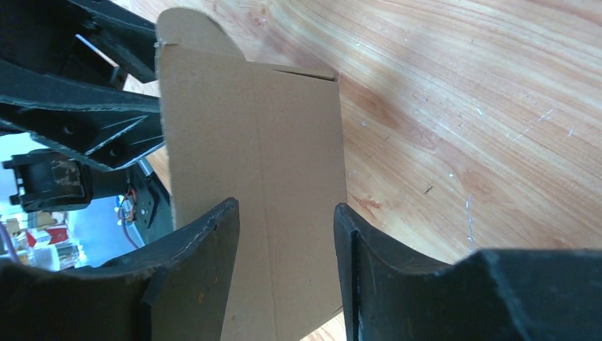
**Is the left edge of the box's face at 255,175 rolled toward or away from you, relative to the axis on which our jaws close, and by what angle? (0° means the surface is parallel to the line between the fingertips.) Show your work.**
Normal (right, down, forward): [0.76, -0.01, -0.65]
Line between the fingertips: [1.00, -0.01, -0.01]
Result: 50 degrees toward

